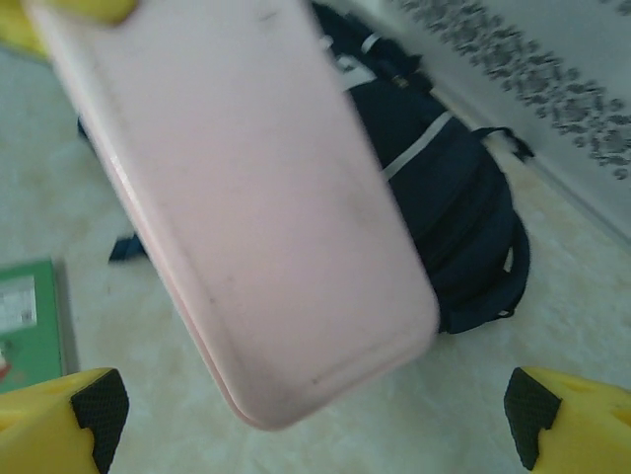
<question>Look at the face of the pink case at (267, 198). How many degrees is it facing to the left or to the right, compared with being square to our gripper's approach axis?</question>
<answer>12 degrees right.</answer>
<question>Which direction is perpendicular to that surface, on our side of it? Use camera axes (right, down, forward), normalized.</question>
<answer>(0.19, -0.05, -0.98)</answer>
